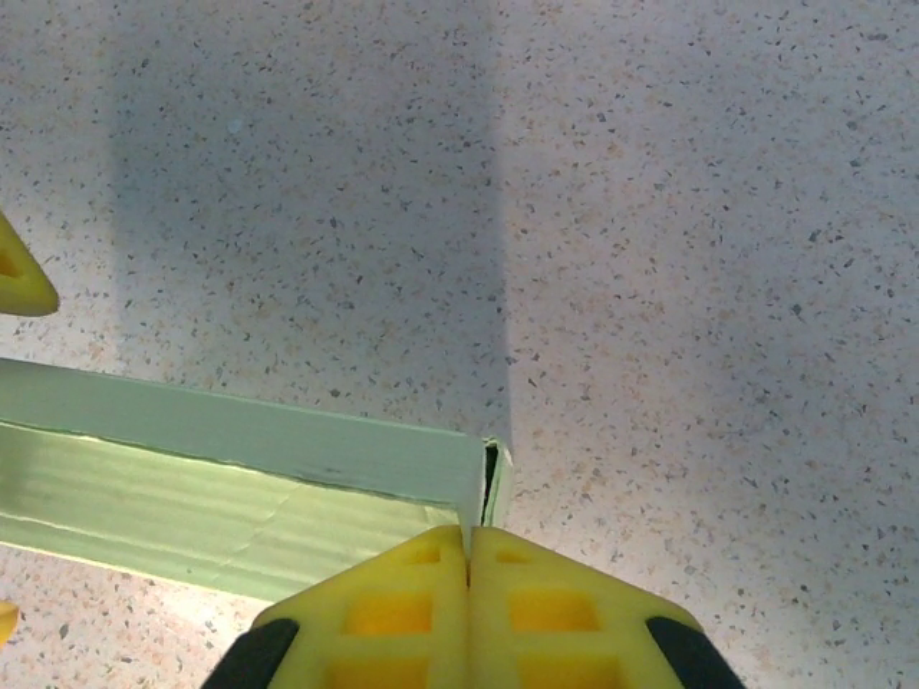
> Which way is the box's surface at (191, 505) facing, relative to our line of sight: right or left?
left
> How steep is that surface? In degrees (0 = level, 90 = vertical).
11 degrees
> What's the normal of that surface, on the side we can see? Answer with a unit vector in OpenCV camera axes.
[-0.09, -0.05, -0.99]
